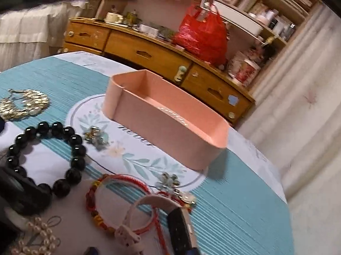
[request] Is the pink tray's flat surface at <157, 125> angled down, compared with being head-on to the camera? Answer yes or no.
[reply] yes
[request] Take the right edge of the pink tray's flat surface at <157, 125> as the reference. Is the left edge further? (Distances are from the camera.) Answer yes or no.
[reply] yes
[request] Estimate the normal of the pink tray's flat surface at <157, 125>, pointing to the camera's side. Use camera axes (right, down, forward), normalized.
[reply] x=-0.32, y=0.36, z=-0.88
